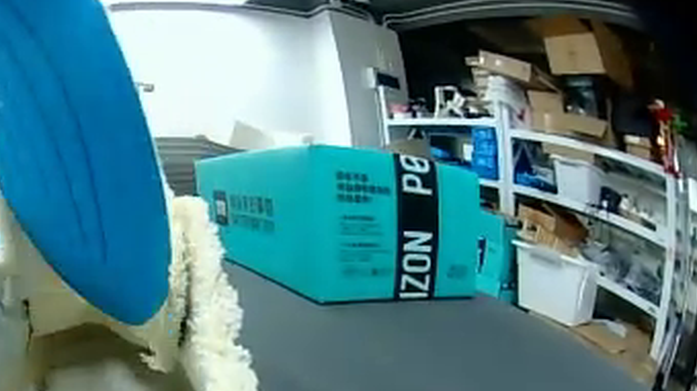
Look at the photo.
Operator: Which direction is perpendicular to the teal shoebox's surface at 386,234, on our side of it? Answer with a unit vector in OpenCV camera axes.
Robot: (0.57, 0.04, -0.82)
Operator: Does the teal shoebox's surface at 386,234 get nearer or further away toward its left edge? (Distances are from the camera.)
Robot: Nearer.
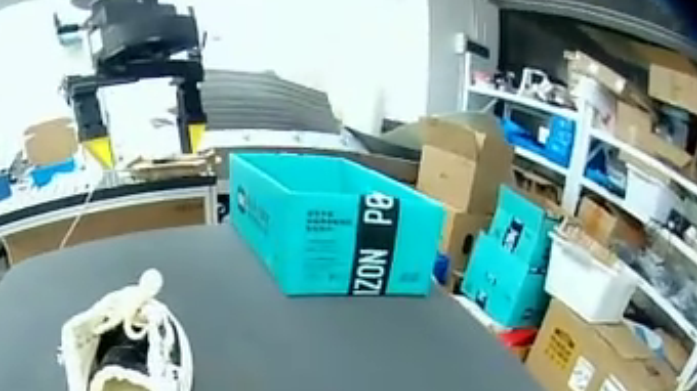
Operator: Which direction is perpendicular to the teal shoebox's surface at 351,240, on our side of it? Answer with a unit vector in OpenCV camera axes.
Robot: (0.41, 0.25, -0.88)
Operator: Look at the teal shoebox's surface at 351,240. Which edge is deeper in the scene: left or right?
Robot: Right.
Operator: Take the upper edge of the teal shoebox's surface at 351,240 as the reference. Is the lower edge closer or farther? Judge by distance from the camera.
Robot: Farther.
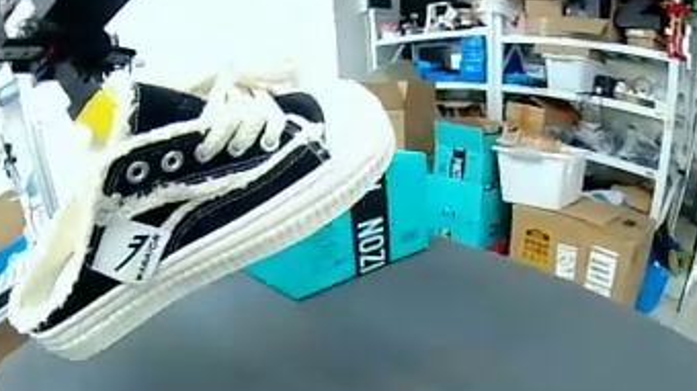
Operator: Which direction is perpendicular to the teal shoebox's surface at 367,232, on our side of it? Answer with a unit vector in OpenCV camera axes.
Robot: (0.60, 0.14, -0.79)
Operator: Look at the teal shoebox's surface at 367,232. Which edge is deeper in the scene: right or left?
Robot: Right.
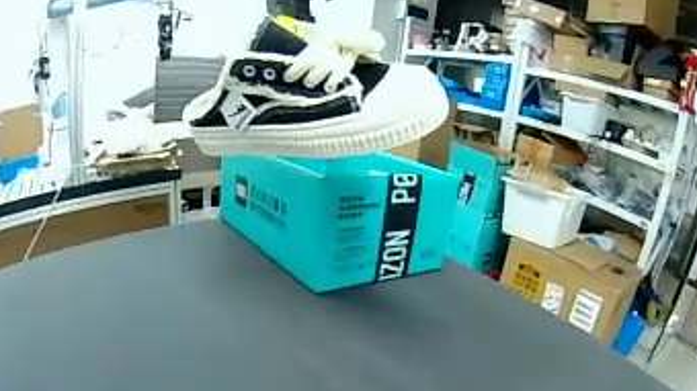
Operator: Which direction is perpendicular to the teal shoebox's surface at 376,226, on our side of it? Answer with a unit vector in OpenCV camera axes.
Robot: (0.56, 0.26, -0.79)
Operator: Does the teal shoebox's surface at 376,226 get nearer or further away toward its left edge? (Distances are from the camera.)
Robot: Nearer.
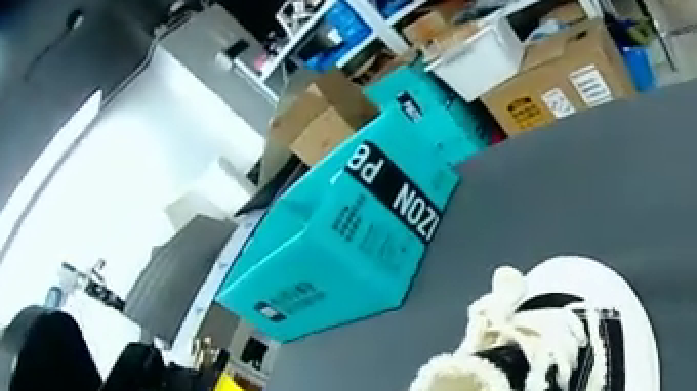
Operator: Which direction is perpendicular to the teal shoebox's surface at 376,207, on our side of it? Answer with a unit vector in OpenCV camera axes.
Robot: (0.54, -0.33, -0.77)
